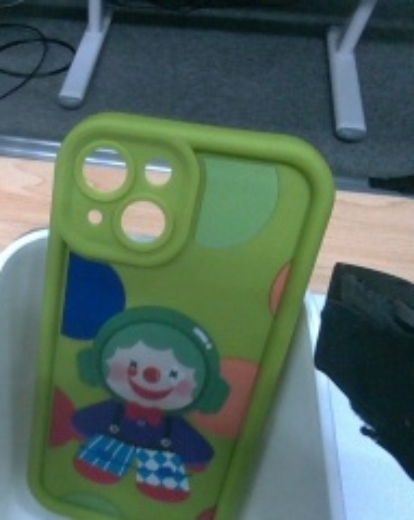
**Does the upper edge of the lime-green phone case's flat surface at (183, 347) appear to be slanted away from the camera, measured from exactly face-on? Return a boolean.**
False

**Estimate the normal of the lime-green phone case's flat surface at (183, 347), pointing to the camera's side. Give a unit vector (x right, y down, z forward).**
x=0.02, y=0.32, z=-0.95

